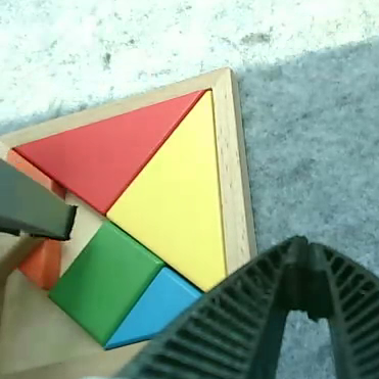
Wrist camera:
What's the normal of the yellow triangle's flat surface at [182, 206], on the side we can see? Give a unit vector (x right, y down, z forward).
[-0.47, -0.38, -0.80]
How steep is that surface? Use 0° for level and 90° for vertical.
1 deg.
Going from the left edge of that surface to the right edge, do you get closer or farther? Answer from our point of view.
Closer.
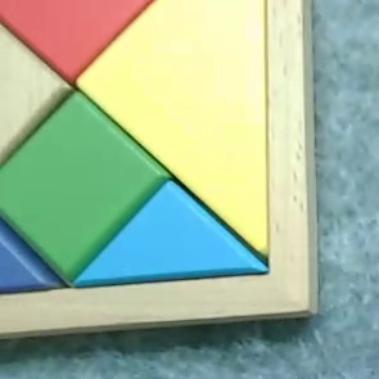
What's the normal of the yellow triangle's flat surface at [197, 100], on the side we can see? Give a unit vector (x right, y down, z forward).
[-0.44, -0.32, -0.84]
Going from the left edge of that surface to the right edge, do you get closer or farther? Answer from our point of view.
Closer.
